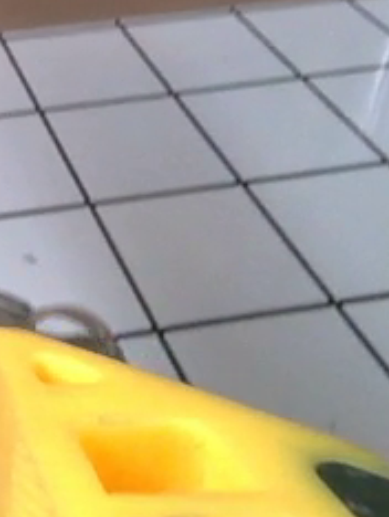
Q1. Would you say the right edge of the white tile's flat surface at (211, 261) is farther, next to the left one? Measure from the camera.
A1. yep

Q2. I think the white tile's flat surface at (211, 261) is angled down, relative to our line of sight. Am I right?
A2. nope

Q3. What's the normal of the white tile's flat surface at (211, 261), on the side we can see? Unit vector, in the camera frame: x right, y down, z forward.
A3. x=0.18, y=-0.71, z=-0.69

